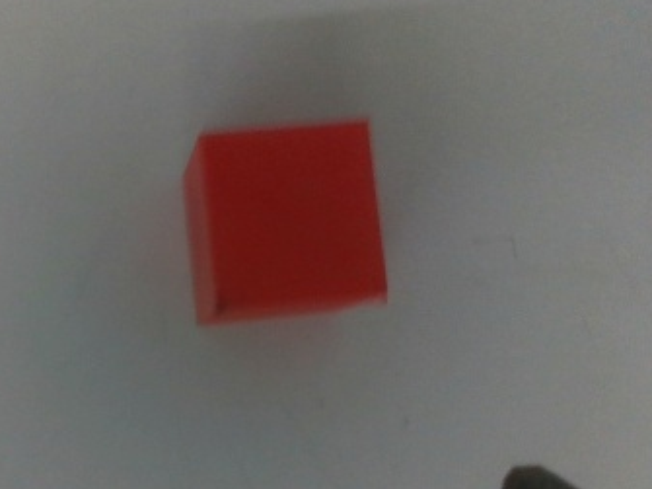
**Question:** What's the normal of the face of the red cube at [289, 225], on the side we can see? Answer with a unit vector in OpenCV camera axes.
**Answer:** x=0.26, y=-0.10, z=-0.96

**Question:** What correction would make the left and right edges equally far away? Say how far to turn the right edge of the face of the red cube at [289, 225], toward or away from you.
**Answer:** turn it 13 degrees toward me

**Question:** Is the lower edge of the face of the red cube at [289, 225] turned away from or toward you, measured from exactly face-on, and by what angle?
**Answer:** 7 degrees toward

